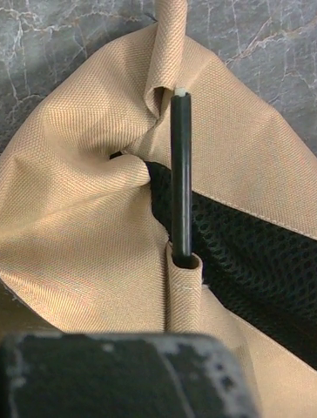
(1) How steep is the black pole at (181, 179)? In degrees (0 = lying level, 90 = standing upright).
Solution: 7 deg
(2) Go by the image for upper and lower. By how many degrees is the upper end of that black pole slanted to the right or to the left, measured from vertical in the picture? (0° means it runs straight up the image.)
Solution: 0 deg
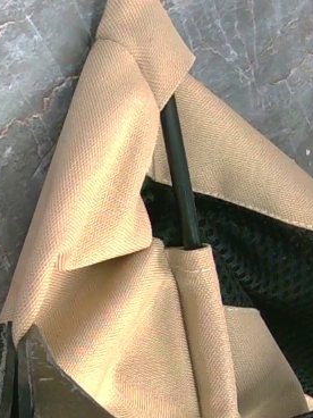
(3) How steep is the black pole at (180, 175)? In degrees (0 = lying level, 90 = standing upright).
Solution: 17 deg
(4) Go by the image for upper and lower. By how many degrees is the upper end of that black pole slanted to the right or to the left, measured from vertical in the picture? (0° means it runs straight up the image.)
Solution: left by 11 deg
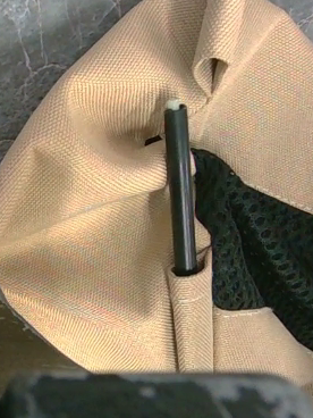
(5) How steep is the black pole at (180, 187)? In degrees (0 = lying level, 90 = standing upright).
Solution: 14 deg
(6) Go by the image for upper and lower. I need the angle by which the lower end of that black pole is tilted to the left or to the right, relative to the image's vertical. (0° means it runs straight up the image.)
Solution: right by 4 deg
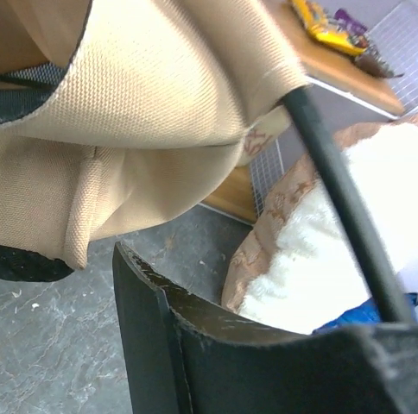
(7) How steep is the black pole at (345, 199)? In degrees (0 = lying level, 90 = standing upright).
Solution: 18 deg
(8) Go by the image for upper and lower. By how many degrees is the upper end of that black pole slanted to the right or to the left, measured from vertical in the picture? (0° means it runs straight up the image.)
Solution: left by 25 deg
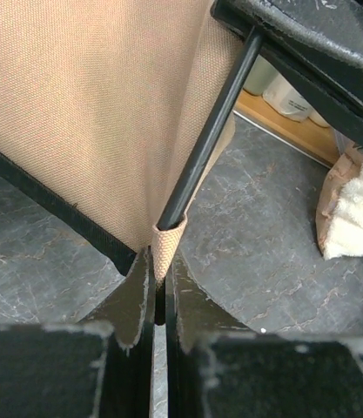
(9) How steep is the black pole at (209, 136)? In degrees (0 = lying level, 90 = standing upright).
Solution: 44 deg
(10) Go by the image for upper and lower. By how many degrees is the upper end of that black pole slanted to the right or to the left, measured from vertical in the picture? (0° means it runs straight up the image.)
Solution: right by 25 deg
